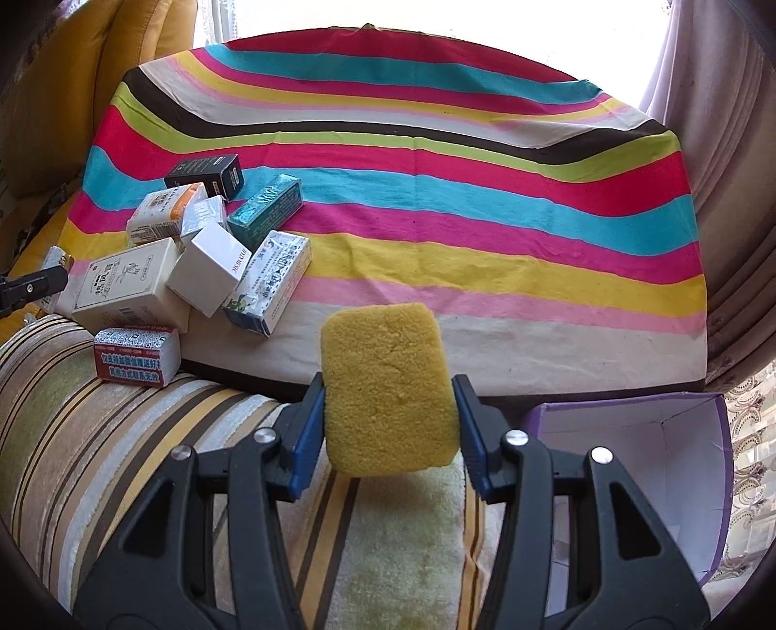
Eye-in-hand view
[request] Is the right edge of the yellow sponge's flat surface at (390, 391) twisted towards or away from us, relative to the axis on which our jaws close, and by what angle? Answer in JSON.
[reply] {"direction": "away", "degrees": 1}
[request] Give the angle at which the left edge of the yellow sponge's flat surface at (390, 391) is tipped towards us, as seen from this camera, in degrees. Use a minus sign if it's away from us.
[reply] 1
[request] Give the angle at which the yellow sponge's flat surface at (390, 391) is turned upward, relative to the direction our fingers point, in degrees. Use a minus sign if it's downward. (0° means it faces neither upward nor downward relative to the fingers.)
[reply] 41
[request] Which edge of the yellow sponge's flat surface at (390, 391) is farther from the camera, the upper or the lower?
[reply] Upper.
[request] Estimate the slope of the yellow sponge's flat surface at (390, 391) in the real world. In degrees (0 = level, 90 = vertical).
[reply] 9°.
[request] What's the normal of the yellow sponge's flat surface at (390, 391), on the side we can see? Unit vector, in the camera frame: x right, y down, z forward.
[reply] x=0.01, y=-0.40, z=-0.92
